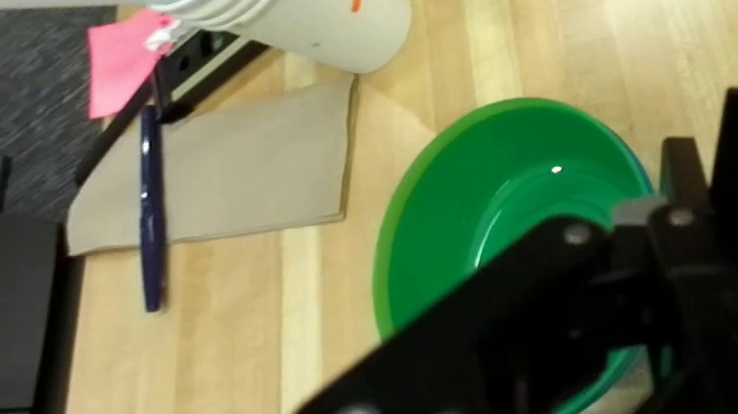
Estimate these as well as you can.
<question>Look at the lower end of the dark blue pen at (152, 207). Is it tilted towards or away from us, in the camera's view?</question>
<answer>towards</answer>
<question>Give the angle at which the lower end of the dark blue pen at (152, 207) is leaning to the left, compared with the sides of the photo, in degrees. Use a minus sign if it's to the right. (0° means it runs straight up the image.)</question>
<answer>-1</answer>
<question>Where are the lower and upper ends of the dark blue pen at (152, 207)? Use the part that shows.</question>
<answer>(154, 311) and (149, 105)</answer>
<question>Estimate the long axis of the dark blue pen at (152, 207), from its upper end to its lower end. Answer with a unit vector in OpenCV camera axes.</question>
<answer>x=0.17, y=0.90, z=-0.40</answer>
